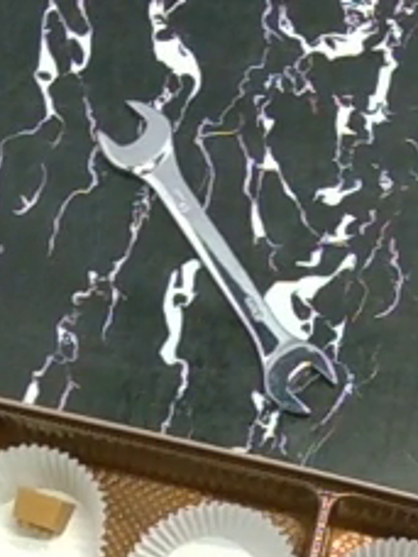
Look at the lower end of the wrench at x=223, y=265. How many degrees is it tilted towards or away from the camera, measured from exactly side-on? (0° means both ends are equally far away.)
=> Towards the camera by 22°.
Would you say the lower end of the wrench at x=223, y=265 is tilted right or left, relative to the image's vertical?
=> Right.
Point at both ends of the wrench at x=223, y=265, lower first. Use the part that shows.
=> x=318, y=408 and x=119, y=110
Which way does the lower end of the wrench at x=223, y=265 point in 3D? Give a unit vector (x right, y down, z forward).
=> [0.52, 0.77, -0.36]
